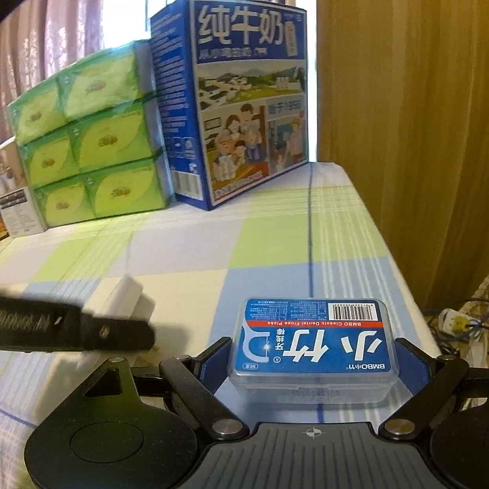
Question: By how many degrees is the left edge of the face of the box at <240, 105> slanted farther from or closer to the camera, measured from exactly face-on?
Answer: 42 degrees closer to the camera

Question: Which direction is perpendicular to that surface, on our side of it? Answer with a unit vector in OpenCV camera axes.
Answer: x=0.69, y=0.29, z=-0.66

